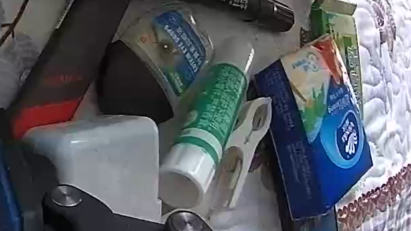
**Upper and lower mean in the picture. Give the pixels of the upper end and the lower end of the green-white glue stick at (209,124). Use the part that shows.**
(242,39) and (168,205)

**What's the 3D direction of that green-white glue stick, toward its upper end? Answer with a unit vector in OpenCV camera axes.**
x=0.30, y=-0.64, z=0.71

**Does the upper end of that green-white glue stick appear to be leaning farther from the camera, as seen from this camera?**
yep

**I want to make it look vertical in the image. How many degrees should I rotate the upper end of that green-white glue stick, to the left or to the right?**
turn it 24 degrees left

